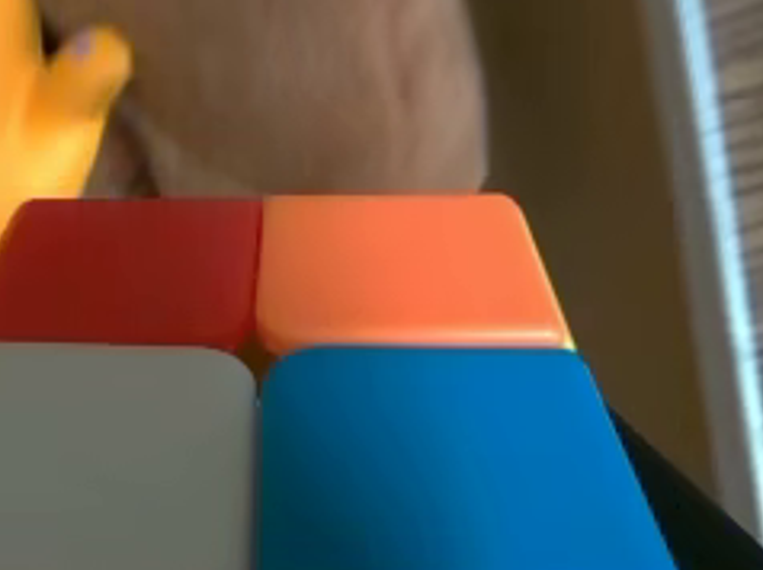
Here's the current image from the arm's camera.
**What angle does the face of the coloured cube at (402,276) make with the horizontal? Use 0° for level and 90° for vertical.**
63°

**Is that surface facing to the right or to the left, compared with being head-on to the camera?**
right

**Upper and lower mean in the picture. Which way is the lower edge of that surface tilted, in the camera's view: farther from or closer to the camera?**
closer

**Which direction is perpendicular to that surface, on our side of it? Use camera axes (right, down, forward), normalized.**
x=0.09, y=-0.81, z=-0.58

